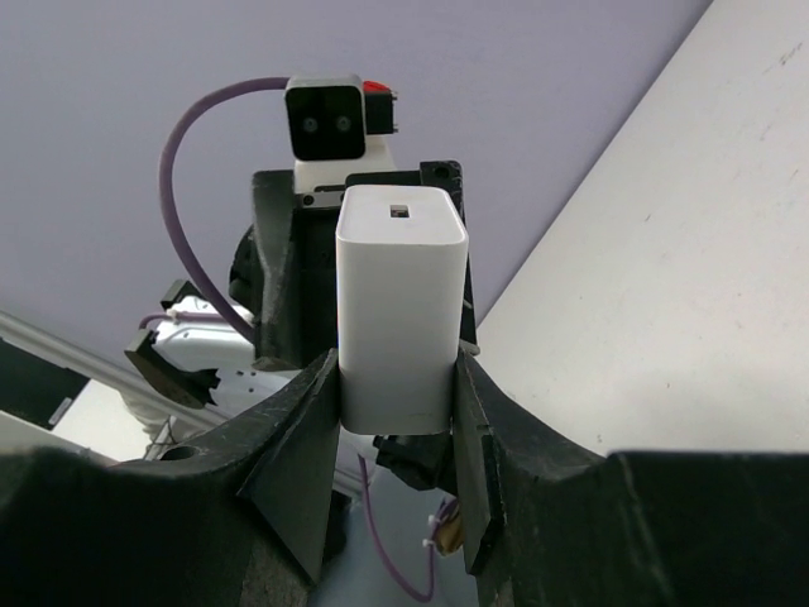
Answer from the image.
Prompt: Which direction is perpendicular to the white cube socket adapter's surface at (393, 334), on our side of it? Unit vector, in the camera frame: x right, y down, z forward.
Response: x=0.01, y=0.44, z=-0.90

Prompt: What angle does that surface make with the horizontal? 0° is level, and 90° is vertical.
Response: 90°

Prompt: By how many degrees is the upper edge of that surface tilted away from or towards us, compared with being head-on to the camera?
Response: 29° towards

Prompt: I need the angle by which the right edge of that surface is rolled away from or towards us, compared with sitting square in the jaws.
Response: 2° away

